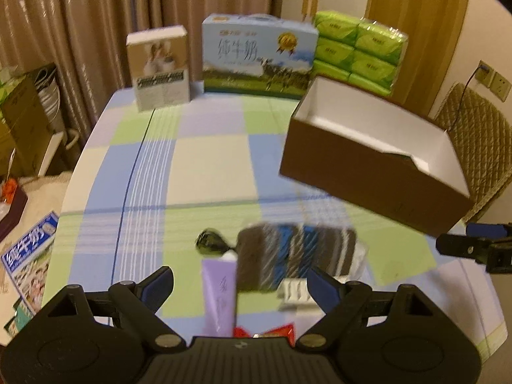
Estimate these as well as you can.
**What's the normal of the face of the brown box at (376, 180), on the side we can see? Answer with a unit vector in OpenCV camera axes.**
x=-0.38, y=0.68, z=-0.63

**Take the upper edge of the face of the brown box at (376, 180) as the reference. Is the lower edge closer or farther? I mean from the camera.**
farther

